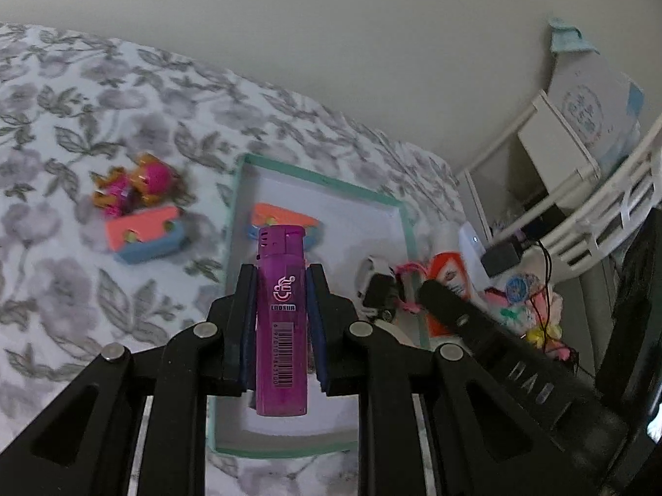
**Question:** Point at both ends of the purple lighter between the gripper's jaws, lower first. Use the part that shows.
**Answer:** column 279, row 417 and column 283, row 223

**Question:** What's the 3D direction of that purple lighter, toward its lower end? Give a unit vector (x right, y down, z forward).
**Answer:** (0.04, 0.96, -0.27)

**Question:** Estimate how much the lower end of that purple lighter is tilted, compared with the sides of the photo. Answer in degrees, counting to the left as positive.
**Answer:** 1

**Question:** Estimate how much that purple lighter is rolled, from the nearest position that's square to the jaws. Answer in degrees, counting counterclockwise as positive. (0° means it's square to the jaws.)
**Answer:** -2

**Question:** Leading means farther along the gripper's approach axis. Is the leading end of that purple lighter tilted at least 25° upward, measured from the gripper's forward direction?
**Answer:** yes

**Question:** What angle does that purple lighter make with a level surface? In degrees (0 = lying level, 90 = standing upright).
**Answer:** 10°

